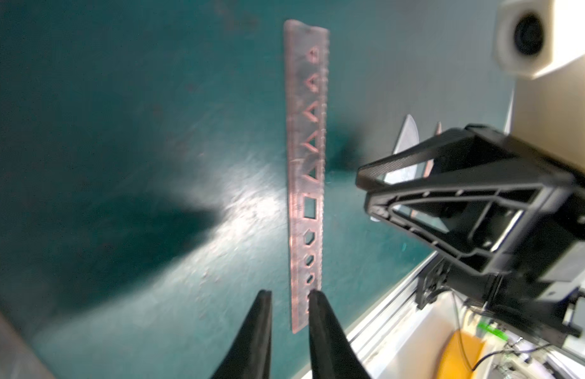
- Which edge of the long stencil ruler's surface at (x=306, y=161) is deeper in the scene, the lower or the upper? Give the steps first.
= Normal (right, down, forward): (0.59, 0.25, -0.76)
Result: lower
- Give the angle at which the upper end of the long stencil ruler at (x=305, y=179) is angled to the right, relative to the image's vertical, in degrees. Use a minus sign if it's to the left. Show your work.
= Ends: upper (x=306, y=19); lower (x=304, y=333)
Result: 0
